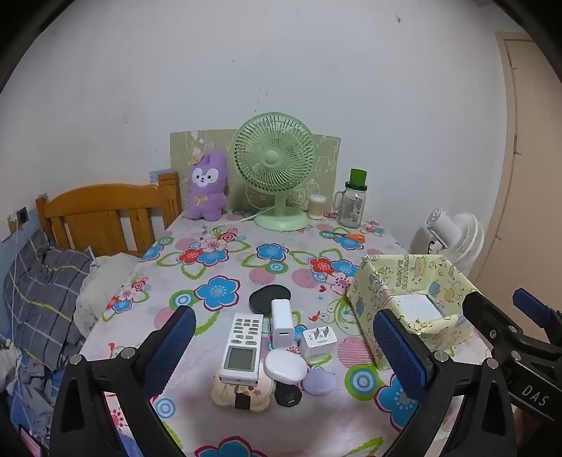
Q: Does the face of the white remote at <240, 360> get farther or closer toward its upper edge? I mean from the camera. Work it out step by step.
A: Normal (right, down, forward): (0.01, -0.94, -0.35)
Result: Farther.
